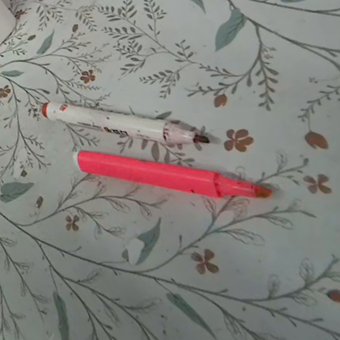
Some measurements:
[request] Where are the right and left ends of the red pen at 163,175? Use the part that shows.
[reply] 271,194 and 74,159
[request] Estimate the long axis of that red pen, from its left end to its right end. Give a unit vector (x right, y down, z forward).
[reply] (0.91, 0.05, -0.40)
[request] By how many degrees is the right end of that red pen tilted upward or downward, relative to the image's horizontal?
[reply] 10 deg downward
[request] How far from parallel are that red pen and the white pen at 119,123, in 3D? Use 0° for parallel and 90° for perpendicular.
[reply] 5 deg
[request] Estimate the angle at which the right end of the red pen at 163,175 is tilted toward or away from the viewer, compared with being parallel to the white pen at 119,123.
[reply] 1 deg away from the viewer
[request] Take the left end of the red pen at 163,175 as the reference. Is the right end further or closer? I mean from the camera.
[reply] closer
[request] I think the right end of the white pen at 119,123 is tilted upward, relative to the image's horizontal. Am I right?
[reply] no
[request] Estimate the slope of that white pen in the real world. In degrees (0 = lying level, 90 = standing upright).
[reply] 2 deg
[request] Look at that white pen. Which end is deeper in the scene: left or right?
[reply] the left end
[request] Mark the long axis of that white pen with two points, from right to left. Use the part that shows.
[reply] 208,140 and 42,108
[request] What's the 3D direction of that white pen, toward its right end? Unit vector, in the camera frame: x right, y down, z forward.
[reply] (0.90, 0.13, -0.42)
